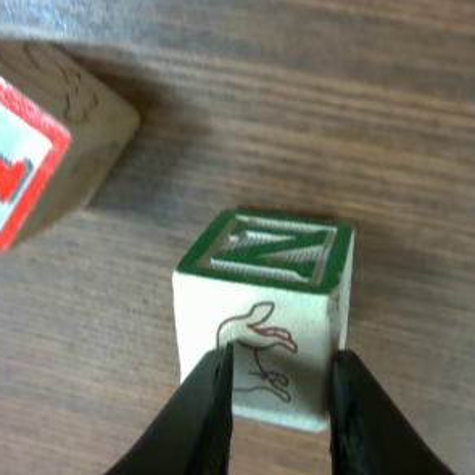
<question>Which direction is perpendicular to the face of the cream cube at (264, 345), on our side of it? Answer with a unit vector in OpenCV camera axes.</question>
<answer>(-0.30, 0.36, -0.88)</answer>
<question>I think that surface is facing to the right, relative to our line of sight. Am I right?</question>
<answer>no</answer>
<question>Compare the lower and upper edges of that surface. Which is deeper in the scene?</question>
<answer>the lower edge</answer>
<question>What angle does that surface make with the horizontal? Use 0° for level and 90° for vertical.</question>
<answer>5°</answer>
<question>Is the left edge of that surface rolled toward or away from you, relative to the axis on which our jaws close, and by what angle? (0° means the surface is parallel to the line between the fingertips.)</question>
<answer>13° away from me</answer>
